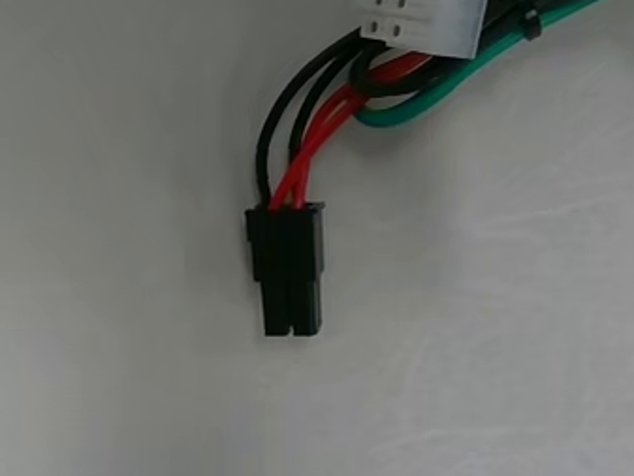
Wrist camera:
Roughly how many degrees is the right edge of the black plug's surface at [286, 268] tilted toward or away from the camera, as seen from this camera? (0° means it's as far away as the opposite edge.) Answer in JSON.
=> {"direction": "toward", "degrees": 6}
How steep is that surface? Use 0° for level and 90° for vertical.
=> 6 deg
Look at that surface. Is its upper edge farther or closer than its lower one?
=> closer
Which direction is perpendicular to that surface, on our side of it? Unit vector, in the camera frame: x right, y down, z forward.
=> x=-0.06, y=0.25, z=-0.97
